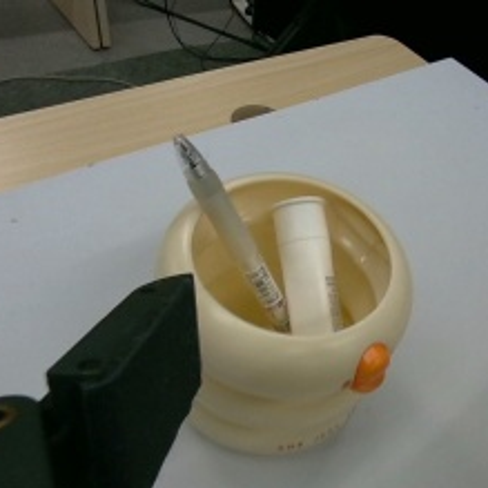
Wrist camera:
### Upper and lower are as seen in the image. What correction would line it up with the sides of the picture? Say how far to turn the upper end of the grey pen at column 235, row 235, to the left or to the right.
turn it 31° right

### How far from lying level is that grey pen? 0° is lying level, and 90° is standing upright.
50°

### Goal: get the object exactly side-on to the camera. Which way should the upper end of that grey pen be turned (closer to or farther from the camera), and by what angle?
turn it 21° farther from the camera

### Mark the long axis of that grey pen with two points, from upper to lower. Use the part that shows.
column 176, row 137 and column 290, row 328

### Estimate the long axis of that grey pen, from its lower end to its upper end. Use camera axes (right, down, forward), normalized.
[-0.47, -0.80, -0.37]

